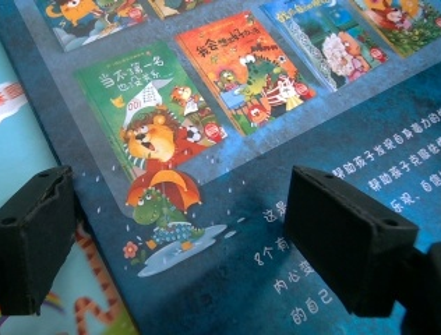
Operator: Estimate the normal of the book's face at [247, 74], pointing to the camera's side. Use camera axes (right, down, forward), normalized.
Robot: (0.29, -0.34, -0.90)
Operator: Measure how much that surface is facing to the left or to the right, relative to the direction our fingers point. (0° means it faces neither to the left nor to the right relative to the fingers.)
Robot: 6° right
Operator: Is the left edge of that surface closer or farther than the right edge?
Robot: closer
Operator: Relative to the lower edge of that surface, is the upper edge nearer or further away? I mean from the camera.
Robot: further away
